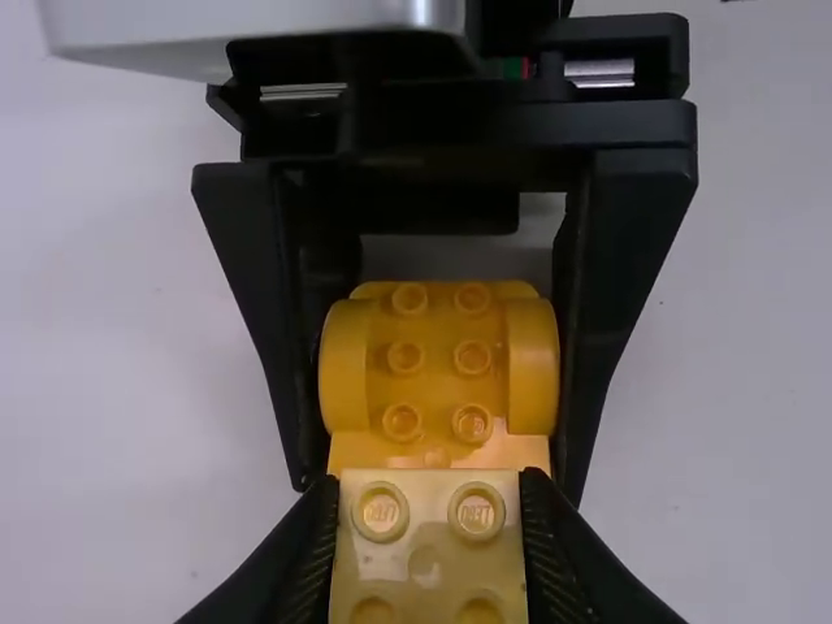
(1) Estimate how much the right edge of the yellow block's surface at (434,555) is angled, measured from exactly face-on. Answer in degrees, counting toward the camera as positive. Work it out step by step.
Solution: Normal (right, down, forward): x=-0.09, y=-0.36, z=-0.93
Result: 3
